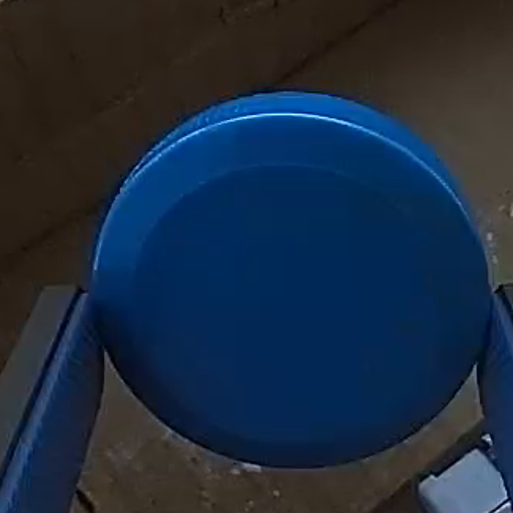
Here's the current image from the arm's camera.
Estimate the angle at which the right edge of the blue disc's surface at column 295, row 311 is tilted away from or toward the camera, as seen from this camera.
4 degrees toward the camera
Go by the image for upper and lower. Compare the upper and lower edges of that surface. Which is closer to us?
the upper edge
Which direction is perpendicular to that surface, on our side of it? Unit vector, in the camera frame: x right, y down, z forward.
(-0.10, 0.40, -0.91)
